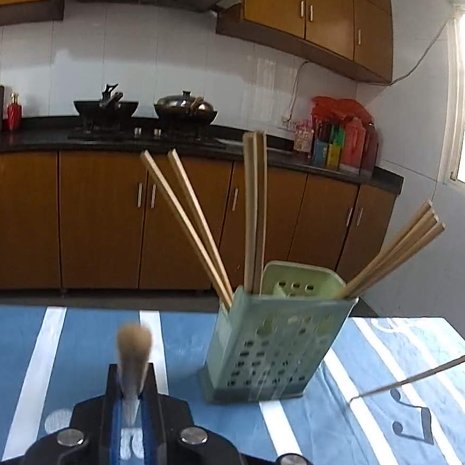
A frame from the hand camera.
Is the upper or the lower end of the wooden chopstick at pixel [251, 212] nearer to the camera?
Upper.
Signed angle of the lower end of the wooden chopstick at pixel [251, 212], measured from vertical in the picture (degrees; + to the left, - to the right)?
0
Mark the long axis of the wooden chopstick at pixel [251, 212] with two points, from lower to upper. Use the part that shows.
[247, 293] and [249, 131]
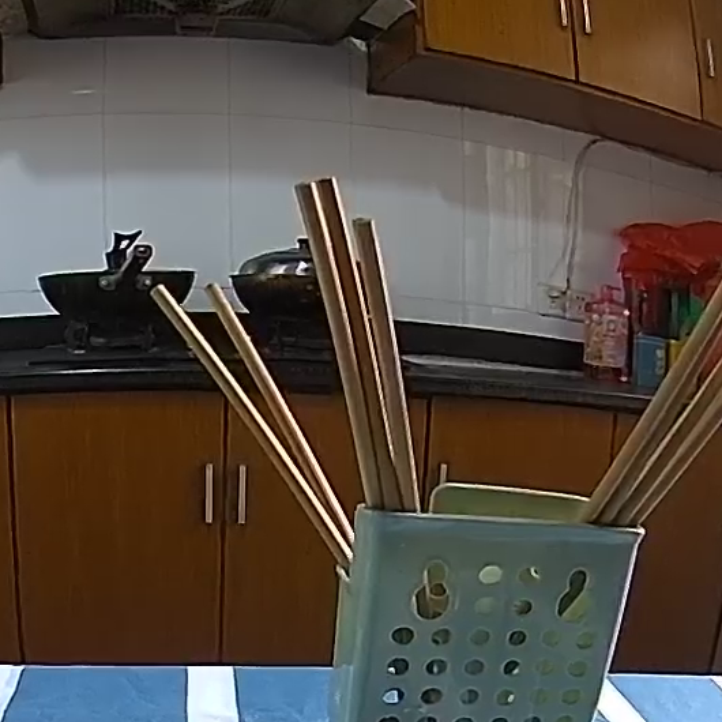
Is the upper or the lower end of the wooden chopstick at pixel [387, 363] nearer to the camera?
Upper.
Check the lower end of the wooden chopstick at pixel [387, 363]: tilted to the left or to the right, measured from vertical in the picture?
Right.
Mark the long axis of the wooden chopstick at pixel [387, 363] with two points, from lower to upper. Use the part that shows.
[410, 512] and [358, 216]
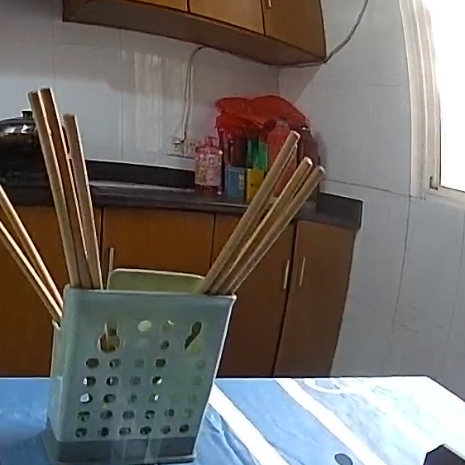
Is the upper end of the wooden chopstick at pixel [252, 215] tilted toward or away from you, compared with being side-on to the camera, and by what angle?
Toward by 4°.
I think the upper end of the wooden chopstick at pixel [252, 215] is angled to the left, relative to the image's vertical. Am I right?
No.
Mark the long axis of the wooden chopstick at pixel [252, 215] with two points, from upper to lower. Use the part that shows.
[297, 133] and [203, 294]
